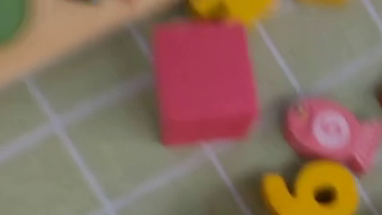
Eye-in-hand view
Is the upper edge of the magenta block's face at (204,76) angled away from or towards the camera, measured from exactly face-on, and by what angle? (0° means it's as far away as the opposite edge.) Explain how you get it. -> Normal (right, down, forward): (0.00, -0.40, -0.92)
Result: away by 26 deg
